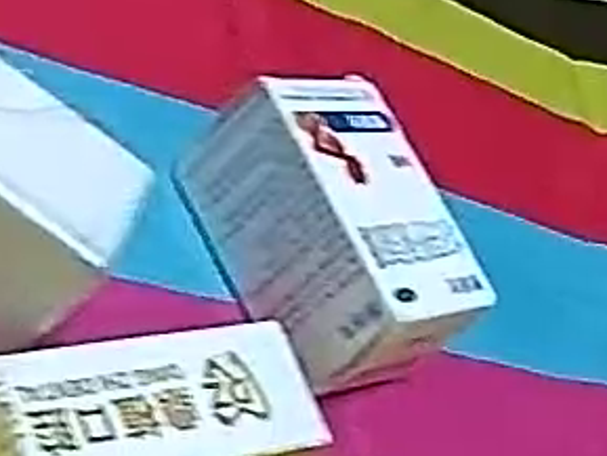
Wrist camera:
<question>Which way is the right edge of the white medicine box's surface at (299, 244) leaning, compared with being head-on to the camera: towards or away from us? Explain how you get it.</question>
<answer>Normal (right, down, forward): (-0.66, 0.07, -0.75)
Result: towards</answer>
